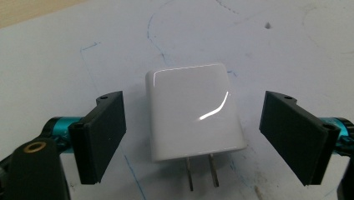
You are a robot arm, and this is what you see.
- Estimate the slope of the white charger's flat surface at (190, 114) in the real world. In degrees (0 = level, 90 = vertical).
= 1°
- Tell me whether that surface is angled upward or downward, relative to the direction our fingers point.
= upward
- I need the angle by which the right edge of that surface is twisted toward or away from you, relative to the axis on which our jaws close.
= 0°
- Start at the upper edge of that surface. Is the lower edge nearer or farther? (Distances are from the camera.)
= nearer
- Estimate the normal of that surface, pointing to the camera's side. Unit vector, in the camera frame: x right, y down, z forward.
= [0.01, -0.37, -0.93]
